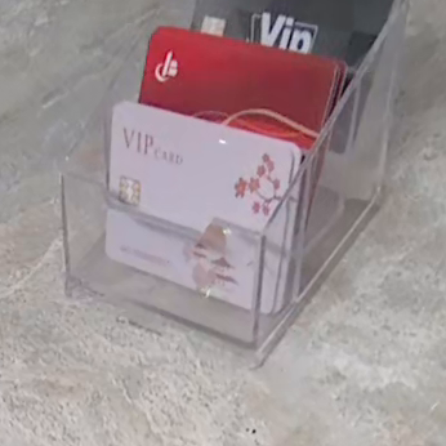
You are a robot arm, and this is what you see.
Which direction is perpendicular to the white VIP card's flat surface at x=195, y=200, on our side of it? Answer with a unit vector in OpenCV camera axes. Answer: x=-0.56, y=0.14, z=-0.82
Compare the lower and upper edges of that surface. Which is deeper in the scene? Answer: the lower edge
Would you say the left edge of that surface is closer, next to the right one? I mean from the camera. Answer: nope
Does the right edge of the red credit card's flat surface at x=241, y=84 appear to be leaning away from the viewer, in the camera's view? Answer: nope
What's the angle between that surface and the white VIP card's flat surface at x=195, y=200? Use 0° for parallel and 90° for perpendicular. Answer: 19°
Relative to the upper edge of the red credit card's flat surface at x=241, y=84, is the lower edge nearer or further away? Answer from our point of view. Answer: nearer
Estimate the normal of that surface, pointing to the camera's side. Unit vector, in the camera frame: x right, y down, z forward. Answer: x=-0.49, y=-0.18, z=-0.85
